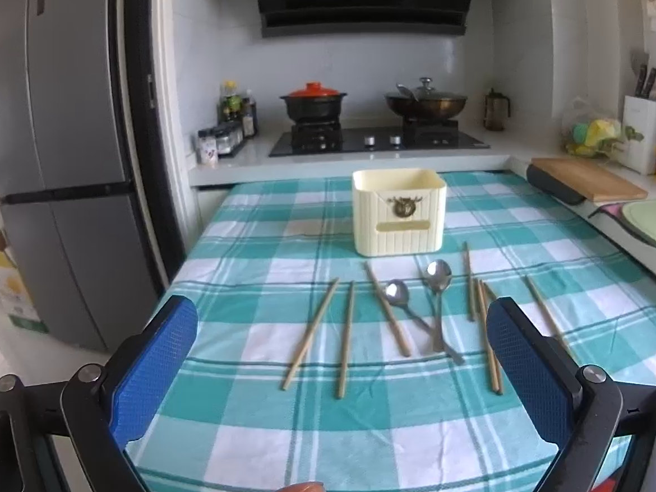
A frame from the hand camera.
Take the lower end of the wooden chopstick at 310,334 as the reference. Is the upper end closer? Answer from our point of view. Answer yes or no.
no
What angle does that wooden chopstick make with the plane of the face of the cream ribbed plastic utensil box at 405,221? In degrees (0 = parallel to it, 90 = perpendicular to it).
75°
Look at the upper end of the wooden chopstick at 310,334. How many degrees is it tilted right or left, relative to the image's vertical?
26° right
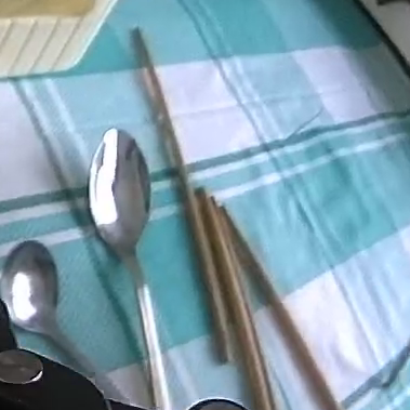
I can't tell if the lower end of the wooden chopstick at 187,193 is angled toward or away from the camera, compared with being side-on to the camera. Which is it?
toward the camera
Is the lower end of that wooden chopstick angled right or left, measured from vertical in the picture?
right
